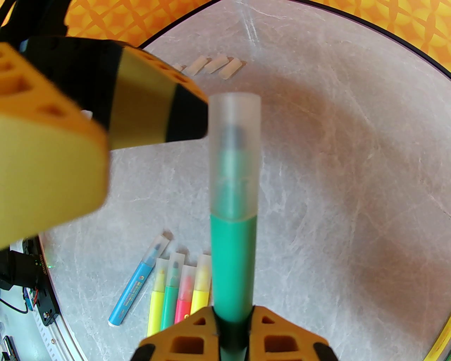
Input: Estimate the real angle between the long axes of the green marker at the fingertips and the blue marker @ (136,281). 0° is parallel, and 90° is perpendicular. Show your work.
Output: Ends: lower (230,360); upper (236,92)
Axis, upper to lower (right, down, forward): x=-0.01, y=1.00, z=0.07
Other ends: upper (163,236); lower (111,326)
Other axis, lower to upper: x=0.52, y=-0.83, z=0.21
Result: 35°
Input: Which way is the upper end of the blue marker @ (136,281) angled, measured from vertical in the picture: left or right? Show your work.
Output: Ends: upper (163,236); lower (111,326)
Result: Right
